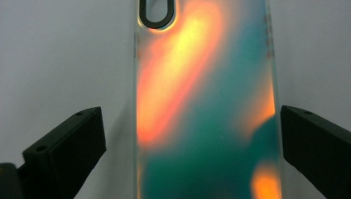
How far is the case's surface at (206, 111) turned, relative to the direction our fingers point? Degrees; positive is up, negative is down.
23
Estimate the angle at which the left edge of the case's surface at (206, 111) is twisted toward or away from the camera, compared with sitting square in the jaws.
6 degrees away from the camera
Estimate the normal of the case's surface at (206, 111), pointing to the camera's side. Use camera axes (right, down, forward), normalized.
(-0.10, -0.10, -0.99)
